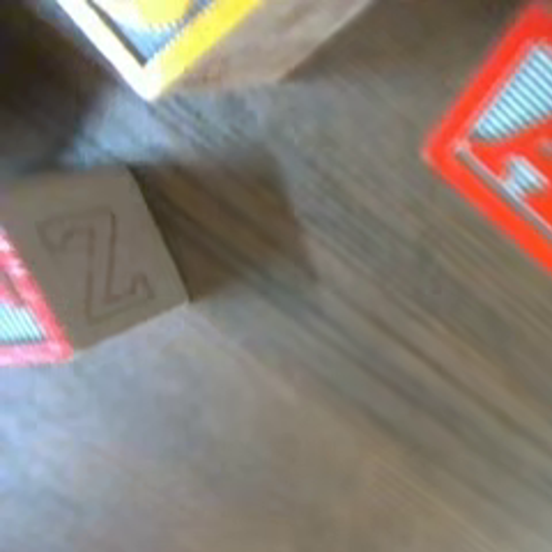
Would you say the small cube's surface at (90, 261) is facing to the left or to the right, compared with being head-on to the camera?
Right
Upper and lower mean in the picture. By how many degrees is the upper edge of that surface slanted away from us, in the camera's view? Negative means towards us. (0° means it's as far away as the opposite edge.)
10
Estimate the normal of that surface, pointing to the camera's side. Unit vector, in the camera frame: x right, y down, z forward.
x=0.78, y=-0.12, z=-0.62
